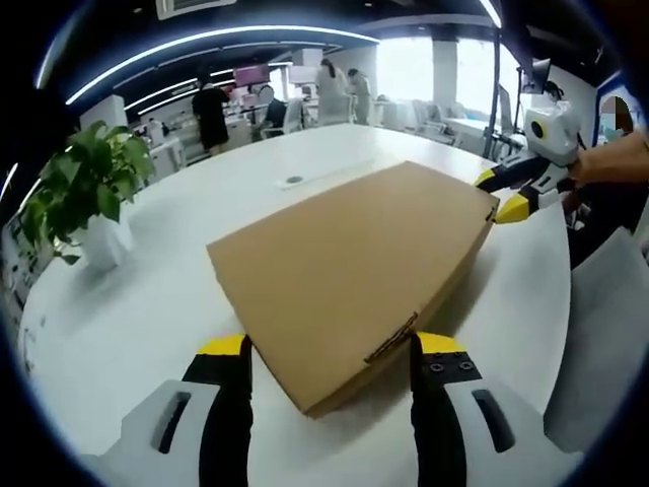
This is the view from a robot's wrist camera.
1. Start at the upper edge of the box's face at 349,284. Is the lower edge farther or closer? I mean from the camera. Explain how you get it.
Normal (right, down, forward): x=-0.07, y=-0.76, z=-0.64
Result: Closer
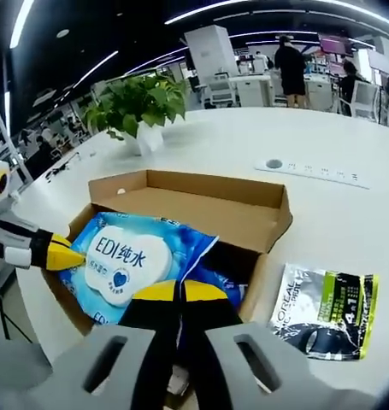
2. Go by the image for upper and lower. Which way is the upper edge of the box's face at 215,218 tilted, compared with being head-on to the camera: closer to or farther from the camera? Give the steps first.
Normal (right, down, forward): x=0.02, y=-0.95, z=-0.30
Result: Farther
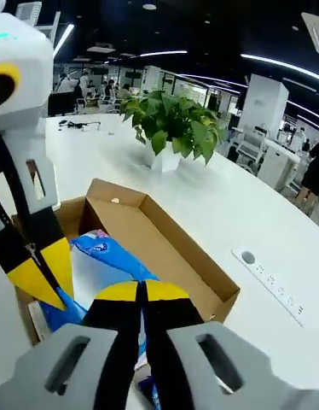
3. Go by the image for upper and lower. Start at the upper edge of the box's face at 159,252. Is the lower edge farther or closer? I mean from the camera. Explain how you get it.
Normal (right, down, forward): x=0.54, y=-0.80, z=-0.26
Result: Closer
